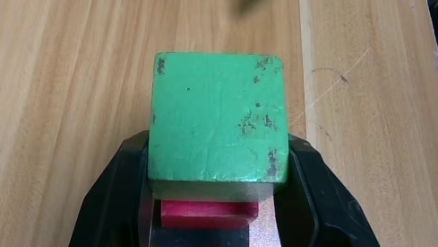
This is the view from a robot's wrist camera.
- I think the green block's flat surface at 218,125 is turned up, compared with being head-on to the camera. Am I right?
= Yes
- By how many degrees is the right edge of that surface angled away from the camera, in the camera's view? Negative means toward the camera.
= 4
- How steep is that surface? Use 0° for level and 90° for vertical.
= 10°
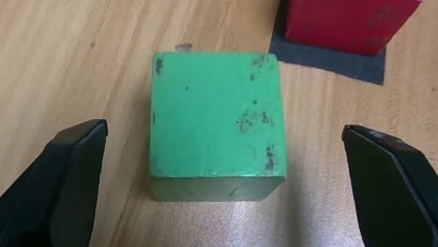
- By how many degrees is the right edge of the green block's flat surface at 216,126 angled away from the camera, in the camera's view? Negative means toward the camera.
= 4
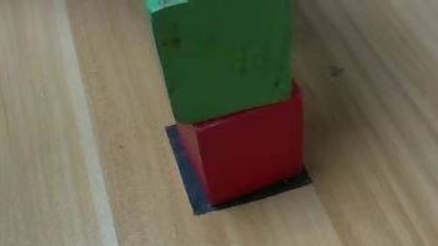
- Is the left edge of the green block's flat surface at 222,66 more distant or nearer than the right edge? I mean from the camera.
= Nearer
